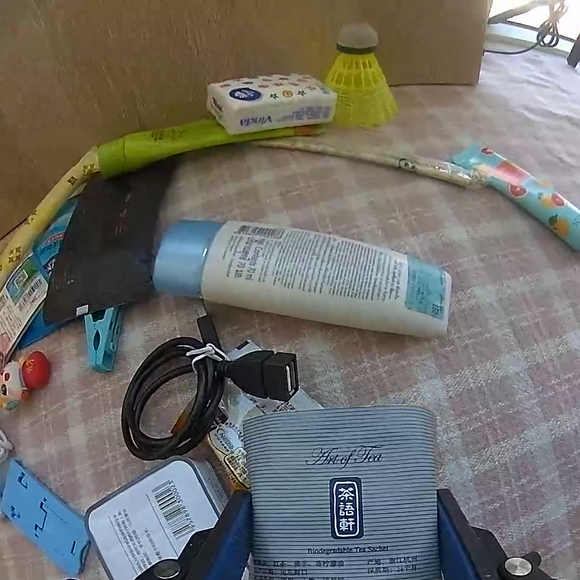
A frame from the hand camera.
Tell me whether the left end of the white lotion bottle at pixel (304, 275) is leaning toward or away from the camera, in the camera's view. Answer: away
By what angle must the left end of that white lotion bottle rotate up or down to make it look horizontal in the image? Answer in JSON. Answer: {"turn": "down", "degrees": 11}
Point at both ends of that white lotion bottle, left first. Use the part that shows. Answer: (155, 254) and (452, 310)
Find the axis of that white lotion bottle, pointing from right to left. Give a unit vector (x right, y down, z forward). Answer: [-0.97, -0.19, 0.16]
